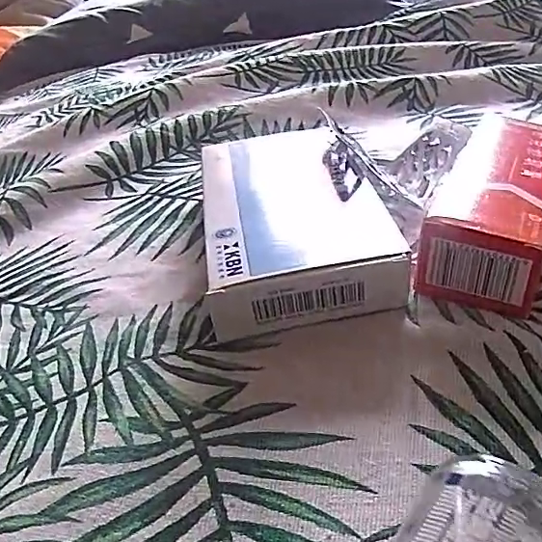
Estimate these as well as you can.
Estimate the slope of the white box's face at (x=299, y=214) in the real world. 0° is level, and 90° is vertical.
2°
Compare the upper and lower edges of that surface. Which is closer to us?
the lower edge
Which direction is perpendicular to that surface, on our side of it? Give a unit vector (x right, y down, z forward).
x=-0.14, y=-0.82, z=-0.55
